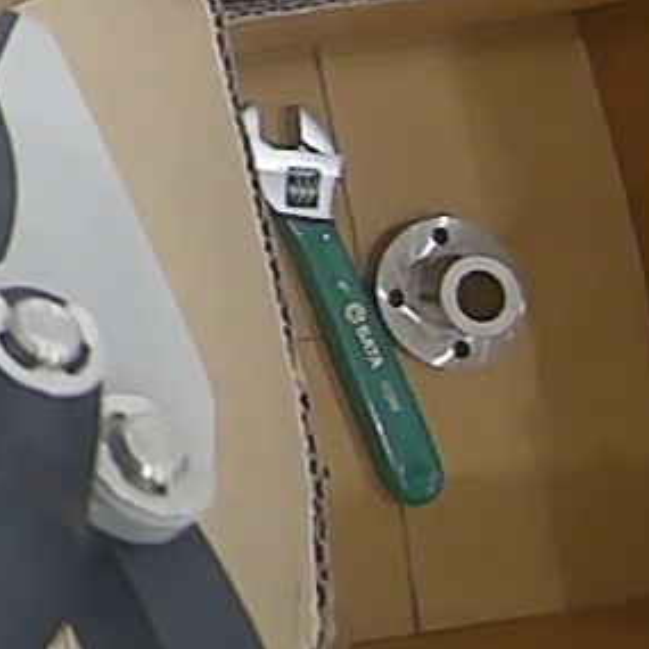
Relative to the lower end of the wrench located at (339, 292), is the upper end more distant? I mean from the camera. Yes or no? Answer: no
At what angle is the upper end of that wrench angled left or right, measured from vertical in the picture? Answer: left by 21 degrees
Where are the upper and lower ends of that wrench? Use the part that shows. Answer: (263, 101) and (416, 503)
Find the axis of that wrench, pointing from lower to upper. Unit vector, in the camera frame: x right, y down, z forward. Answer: x=-0.26, y=-0.94, z=-0.20
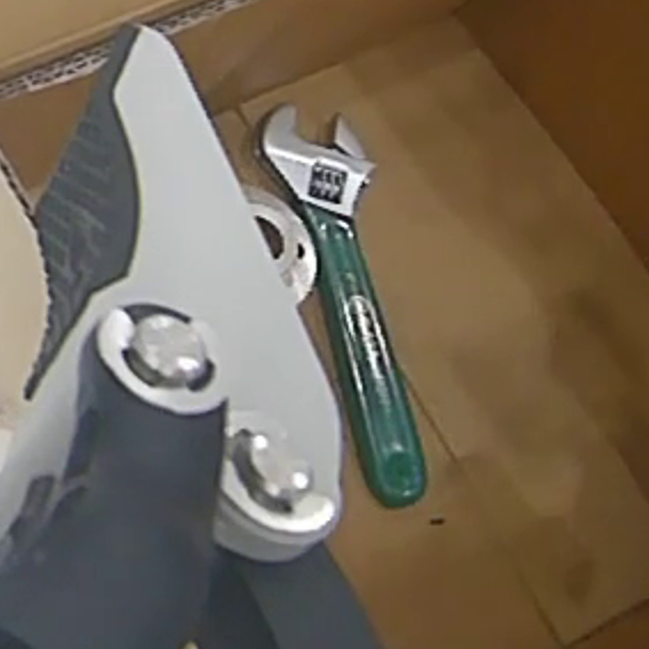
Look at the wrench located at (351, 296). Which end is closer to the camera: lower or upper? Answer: lower
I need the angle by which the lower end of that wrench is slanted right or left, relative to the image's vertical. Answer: right by 14 degrees
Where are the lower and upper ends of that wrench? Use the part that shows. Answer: (400, 505) and (302, 103)
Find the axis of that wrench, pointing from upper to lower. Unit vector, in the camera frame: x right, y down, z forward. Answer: x=0.15, y=0.98, z=-0.12
